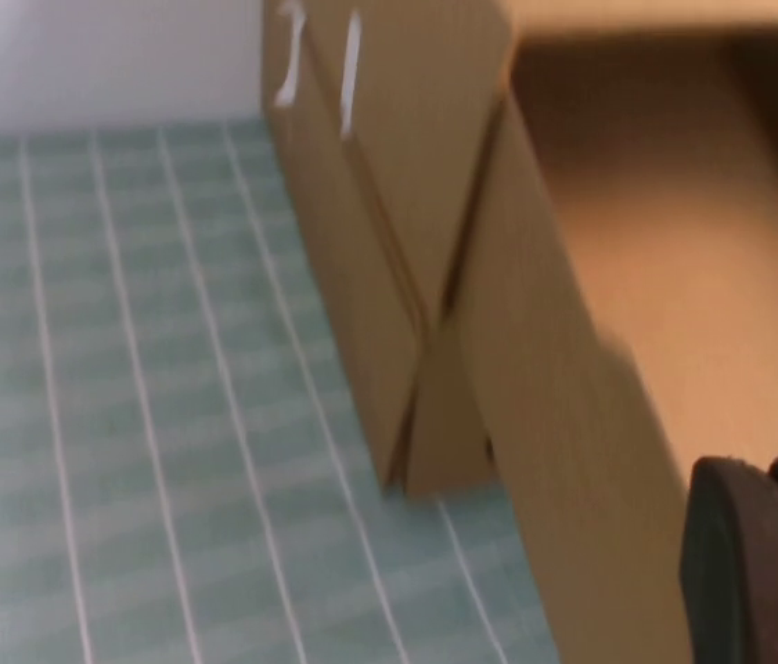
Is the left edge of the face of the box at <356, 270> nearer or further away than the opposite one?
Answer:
Further away
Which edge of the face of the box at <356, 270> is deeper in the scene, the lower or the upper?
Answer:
Lower
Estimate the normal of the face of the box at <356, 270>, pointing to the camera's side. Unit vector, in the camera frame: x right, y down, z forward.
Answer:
(-0.95, 0.12, -0.28)
